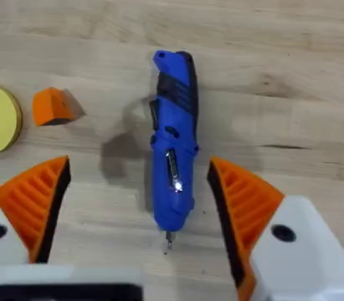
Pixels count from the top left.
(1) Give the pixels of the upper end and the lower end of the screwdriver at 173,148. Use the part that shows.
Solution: 178,50 and 168,246
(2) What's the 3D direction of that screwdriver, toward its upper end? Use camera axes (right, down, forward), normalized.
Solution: [0.05, -1.00, -0.07]
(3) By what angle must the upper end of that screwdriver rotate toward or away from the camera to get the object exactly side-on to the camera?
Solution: Turn it 4 degrees away from the camera
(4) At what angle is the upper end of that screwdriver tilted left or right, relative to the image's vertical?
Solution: 3 degrees right
